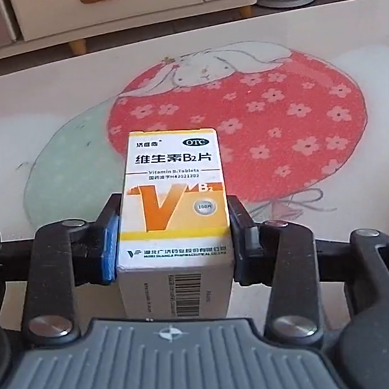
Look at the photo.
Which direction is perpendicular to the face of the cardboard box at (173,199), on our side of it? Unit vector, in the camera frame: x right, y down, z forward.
x=-0.01, y=-0.62, z=-0.78
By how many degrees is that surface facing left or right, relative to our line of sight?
3° left
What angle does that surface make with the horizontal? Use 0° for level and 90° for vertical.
7°
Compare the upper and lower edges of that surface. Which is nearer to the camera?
Lower
